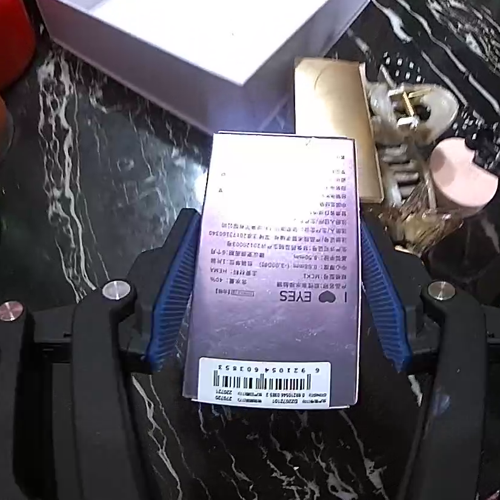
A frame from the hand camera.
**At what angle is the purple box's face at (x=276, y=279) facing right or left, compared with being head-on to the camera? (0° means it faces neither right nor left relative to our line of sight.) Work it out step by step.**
Normal (right, down, forward): x=-0.06, y=-0.22, z=-0.97
Result: 0 degrees

